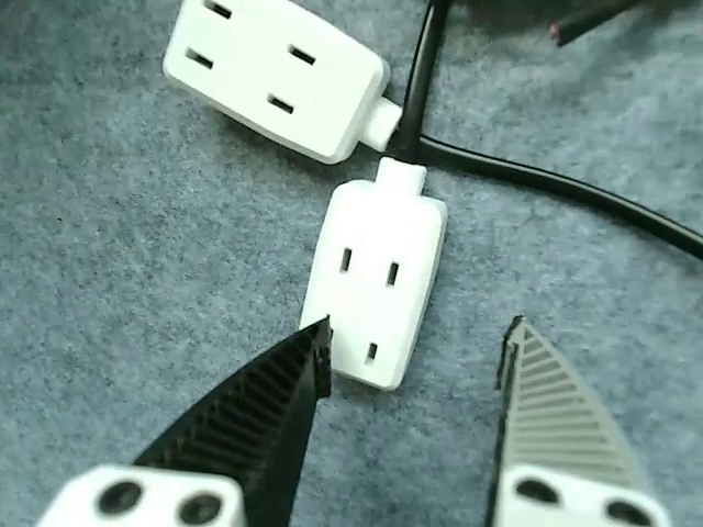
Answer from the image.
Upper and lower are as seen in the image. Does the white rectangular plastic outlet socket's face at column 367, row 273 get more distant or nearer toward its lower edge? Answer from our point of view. more distant
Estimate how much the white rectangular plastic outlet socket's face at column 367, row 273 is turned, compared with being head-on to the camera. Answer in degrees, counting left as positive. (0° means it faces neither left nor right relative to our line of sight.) 16
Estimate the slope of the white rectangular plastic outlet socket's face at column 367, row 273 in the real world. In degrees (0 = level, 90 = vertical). 5 deg
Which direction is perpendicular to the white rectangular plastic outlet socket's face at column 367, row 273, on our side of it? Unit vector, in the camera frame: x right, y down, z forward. x=-0.30, y=0.16, z=-0.94
